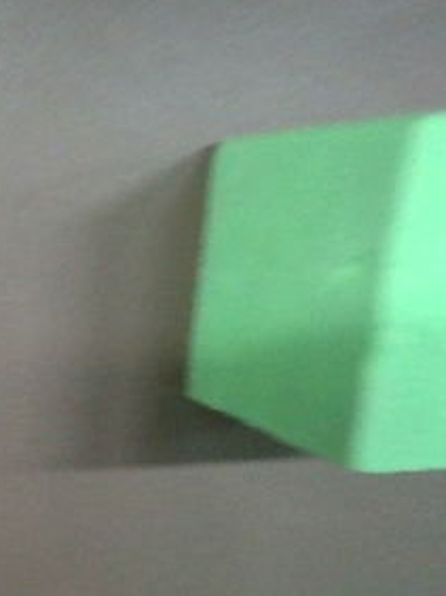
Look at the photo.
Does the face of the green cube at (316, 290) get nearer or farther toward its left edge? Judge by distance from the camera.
Farther.

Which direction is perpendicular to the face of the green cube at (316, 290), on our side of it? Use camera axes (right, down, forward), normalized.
[-0.87, -0.04, -0.49]

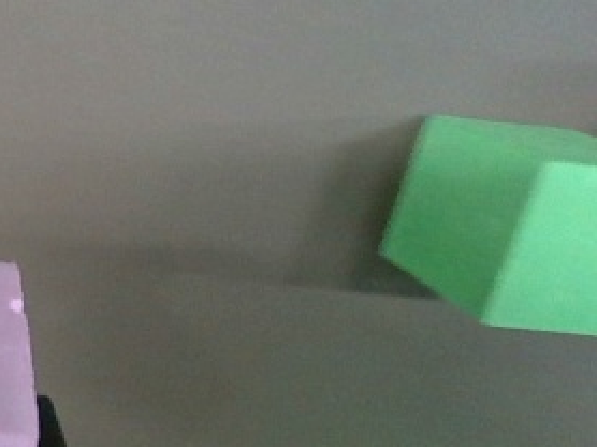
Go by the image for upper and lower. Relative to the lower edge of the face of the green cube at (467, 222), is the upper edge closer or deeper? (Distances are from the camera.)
Deeper.

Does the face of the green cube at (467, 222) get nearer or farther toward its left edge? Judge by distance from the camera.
Farther.

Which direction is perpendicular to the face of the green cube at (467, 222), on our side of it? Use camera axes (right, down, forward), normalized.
[-0.84, -0.14, -0.52]

